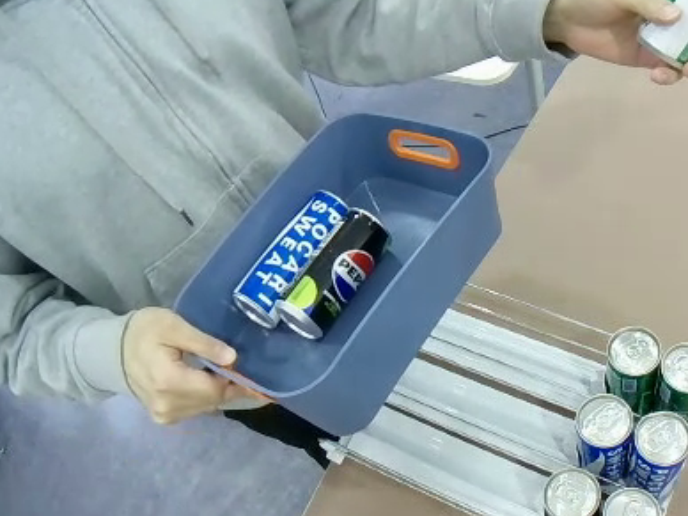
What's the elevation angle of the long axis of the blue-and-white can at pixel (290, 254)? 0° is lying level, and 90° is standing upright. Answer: 3 degrees
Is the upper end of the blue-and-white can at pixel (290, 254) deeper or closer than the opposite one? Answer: Deeper
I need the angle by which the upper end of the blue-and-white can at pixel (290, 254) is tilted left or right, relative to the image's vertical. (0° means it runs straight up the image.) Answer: 39 degrees right
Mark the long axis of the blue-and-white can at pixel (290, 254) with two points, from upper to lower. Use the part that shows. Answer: (338, 197) and (243, 313)
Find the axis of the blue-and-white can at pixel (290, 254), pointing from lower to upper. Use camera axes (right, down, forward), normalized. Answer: [0.58, -0.73, 0.36]
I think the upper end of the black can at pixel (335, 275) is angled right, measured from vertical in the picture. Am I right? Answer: Yes
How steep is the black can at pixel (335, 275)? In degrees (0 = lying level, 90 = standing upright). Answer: 1 degree
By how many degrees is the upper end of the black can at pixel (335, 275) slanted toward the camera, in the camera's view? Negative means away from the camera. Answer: -18
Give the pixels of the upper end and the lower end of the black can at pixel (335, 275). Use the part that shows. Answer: (378, 220) and (294, 330)
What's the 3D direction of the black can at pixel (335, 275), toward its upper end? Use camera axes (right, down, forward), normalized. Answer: [0.58, -0.74, 0.33]
